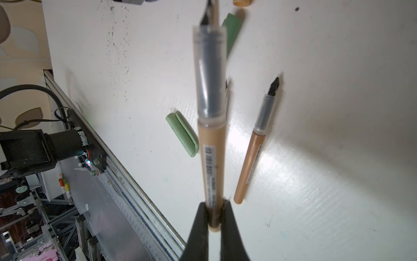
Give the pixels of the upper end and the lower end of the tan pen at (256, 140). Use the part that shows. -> (276, 77) and (237, 204)
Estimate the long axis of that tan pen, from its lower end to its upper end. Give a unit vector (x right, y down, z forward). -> (0.17, -0.91, -0.38)
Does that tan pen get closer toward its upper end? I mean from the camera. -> Yes
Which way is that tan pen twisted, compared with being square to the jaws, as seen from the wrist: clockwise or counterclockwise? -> CW
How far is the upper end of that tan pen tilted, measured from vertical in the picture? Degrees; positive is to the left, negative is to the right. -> -17
